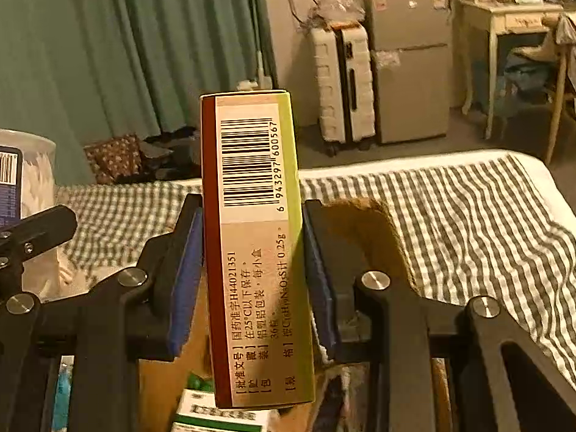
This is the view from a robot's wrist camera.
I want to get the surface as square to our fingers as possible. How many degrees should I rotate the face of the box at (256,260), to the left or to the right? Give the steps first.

Normal (right, down, forward): (0.08, -0.14, -0.99)
Fingers: (-0.09, -0.51, 0.85)
Result: Turn it 1° right

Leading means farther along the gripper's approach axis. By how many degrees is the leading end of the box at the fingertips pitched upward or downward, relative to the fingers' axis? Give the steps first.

Ends: upper (247,92); lower (265,408)
Axis, lower to upper (right, down, forward): (-0.08, -0.99, 0.13)
Fingers: (-0.09, -0.51, 0.85)
Result: 51° up

